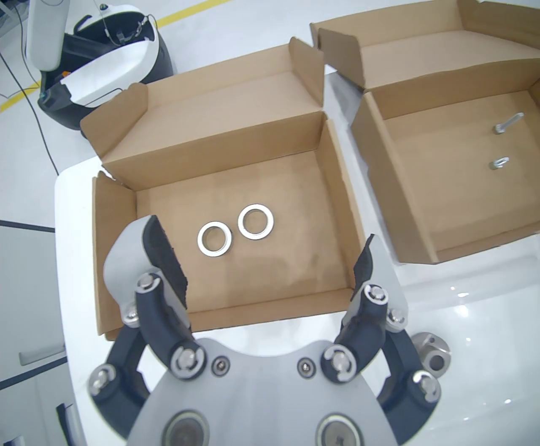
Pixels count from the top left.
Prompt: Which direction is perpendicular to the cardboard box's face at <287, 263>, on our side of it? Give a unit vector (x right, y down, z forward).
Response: (-0.10, -0.18, -0.98)

